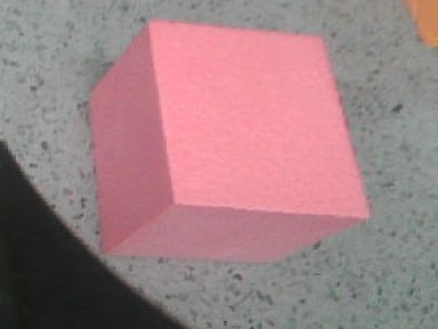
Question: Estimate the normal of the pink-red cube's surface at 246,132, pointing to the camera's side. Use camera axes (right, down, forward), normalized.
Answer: (0.43, -0.35, -0.83)

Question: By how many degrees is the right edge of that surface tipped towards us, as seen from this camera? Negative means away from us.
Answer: -30

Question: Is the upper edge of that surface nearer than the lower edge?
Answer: No

